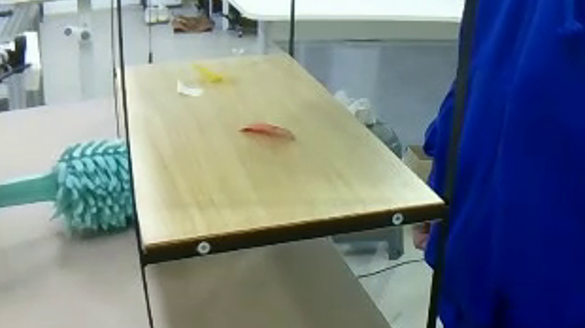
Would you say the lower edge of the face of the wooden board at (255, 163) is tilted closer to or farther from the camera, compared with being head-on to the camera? closer
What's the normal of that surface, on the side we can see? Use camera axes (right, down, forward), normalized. (0.01, -0.91, -0.40)
